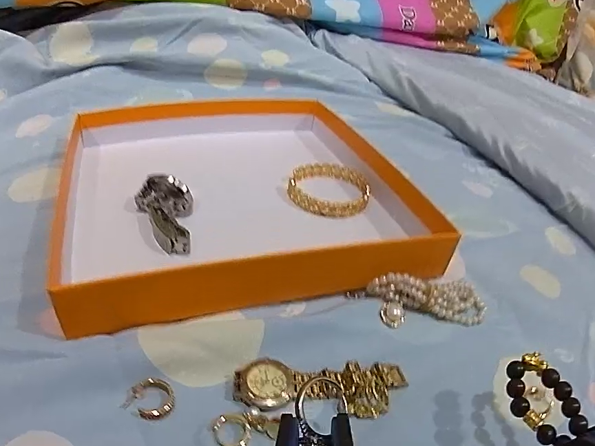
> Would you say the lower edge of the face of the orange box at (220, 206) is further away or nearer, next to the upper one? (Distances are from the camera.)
nearer
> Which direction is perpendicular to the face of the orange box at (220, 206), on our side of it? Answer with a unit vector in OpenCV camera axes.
(0.16, -0.80, -0.57)
